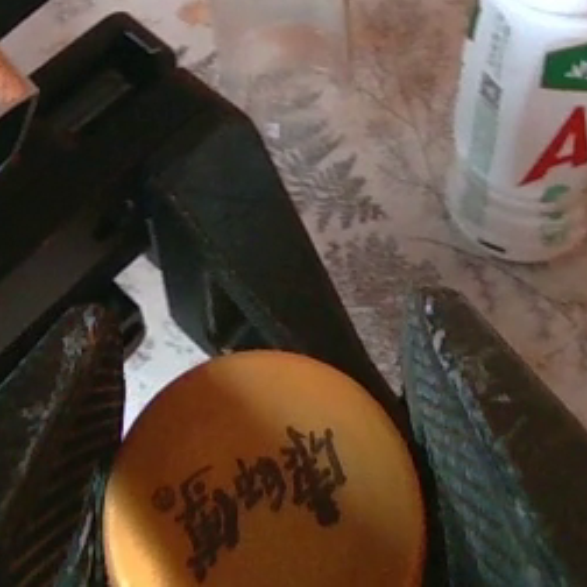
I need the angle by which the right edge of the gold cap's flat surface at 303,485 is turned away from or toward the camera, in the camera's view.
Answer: away by 7 degrees
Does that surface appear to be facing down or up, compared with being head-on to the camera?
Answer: up
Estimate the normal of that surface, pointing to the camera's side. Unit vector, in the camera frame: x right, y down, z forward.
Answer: x=0.10, y=-0.40, z=-0.91
